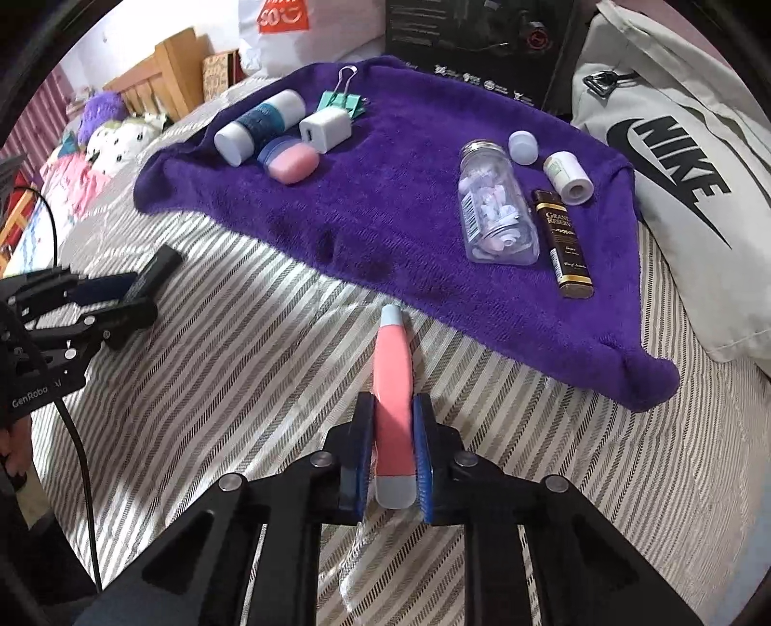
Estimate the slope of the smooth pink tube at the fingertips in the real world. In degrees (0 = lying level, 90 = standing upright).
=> 5°
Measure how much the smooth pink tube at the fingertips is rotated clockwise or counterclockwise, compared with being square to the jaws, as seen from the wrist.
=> 3° counterclockwise
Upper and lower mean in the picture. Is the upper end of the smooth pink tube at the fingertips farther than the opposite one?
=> yes
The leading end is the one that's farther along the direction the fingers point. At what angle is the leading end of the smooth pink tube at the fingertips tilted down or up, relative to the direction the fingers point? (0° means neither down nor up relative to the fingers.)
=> 47° up
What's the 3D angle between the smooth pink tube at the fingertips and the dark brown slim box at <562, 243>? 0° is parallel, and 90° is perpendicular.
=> 6°
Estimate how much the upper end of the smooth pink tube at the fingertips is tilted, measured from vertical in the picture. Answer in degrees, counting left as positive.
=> 2
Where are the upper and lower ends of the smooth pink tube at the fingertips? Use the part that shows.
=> <389, 304> and <396, 509>
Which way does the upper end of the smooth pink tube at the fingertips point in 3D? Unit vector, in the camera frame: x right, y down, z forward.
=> [-0.02, -0.86, 0.51]
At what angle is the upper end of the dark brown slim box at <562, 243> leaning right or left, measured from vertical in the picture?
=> 20° left
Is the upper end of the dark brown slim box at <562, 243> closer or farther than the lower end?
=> farther
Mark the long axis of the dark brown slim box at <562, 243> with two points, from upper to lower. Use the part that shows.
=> <540, 188> and <580, 301>
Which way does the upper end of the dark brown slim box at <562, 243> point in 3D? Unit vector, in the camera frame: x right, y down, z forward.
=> [0.02, -0.90, 0.43]
